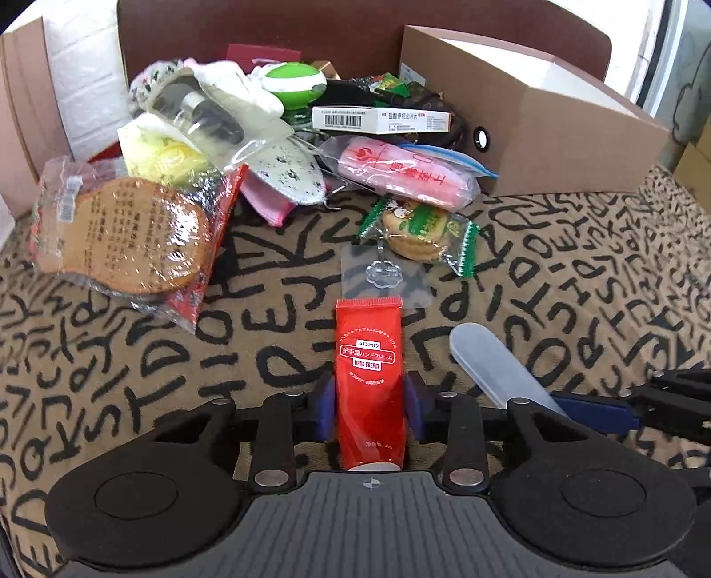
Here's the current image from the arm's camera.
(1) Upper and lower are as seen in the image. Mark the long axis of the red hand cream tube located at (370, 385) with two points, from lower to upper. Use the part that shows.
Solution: (374, 472) and (366, 298)
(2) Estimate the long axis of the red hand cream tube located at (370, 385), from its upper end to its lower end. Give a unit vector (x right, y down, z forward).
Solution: (0.02, 0.81, -0.58)
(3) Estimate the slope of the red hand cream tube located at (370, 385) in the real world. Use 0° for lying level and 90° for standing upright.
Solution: 4 degrees
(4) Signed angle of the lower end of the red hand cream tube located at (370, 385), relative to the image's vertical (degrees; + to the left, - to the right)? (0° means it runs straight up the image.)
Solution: -3
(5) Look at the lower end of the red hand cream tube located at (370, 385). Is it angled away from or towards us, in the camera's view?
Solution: Towards
